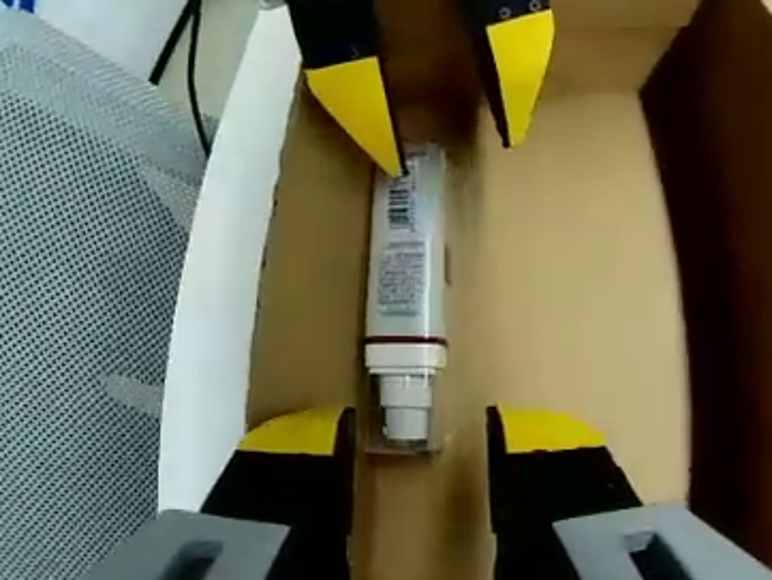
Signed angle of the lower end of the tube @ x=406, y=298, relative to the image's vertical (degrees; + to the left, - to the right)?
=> 3
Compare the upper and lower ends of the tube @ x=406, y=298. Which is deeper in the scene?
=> the upper end
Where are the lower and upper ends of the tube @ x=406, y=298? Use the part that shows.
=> x=399, y=450 and x=413, y=145
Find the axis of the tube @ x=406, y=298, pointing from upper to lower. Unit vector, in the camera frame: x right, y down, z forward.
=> x=-0.06, y=0.98, z=-0.21
